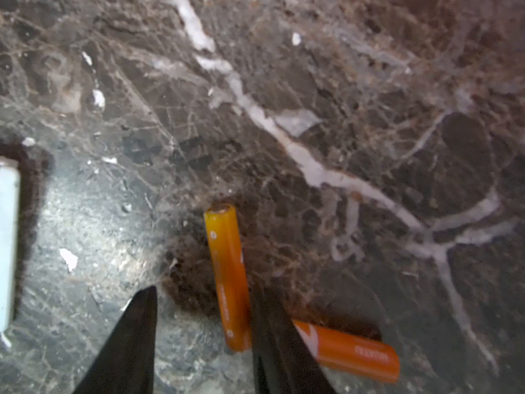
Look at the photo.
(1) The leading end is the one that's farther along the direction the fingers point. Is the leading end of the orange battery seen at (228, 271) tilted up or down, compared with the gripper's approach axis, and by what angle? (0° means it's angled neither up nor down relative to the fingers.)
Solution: 68 deg up
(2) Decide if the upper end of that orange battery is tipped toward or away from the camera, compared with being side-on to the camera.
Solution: Toward
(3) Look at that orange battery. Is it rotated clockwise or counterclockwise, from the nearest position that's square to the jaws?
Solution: Counterclockwise
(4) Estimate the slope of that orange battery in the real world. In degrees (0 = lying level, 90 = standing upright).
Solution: 0 deg
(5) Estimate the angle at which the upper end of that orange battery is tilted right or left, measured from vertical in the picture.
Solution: 8 deg left
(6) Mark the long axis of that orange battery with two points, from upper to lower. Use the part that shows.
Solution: (219, 204) and (239, 351)
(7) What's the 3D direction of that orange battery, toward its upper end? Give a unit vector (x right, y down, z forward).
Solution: [-0.11, -0.95, -0.30]
